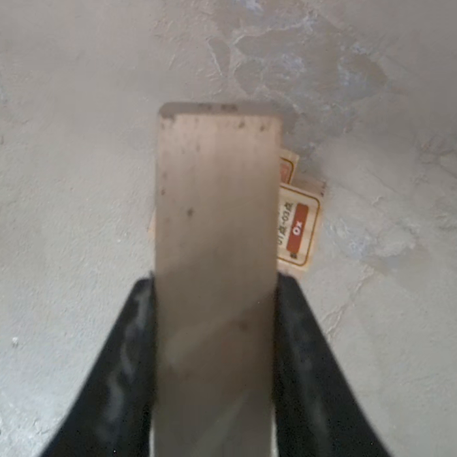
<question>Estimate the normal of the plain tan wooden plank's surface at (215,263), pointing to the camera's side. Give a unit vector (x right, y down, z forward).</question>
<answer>(0.04, 0.32, -0.95)</answer>
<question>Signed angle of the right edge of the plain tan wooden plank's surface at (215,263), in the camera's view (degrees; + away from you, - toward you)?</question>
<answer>1</answer>
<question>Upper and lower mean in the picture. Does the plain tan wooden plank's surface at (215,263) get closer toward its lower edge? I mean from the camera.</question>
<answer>Nope</answer>
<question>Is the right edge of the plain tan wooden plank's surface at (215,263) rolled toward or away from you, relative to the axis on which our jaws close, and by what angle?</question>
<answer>0 deg</answer>
